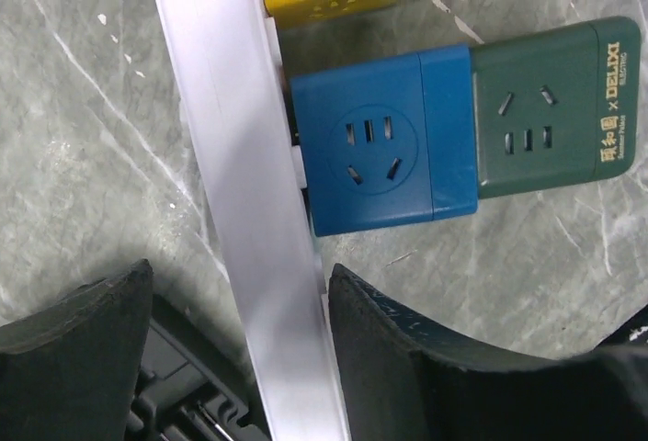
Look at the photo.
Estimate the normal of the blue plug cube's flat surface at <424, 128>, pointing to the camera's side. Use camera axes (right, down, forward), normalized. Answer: [0.02, 0.26, -0.96]
